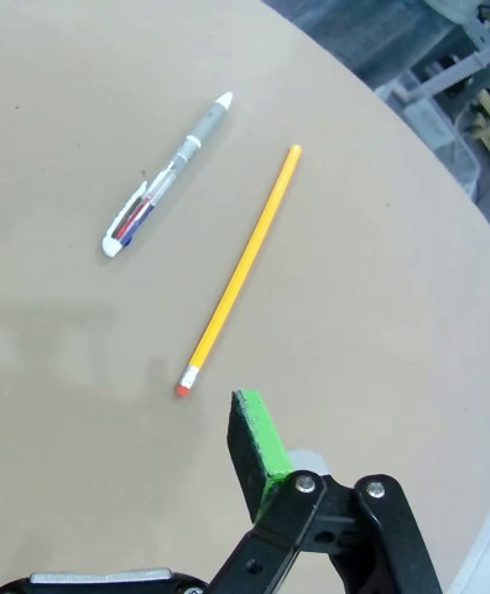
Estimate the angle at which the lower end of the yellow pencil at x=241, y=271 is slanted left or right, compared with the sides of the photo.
Left by 26°.

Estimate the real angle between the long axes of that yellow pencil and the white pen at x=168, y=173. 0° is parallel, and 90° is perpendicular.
8°.

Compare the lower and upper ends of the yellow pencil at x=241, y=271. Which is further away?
The upper end.

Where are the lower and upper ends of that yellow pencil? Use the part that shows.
x=178, y=395 and x=298, y=145

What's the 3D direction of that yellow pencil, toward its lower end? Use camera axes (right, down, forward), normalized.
(-0.41, 0.85, -0.34)

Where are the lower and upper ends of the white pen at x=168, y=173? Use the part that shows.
x=104, y=253 and x=233, y=94

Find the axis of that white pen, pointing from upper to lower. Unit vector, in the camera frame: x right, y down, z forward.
(-0.53, 0.78, -0.33)

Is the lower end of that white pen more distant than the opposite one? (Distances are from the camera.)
No.

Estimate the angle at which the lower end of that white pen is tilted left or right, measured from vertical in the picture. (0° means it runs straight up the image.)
Left by 39°.

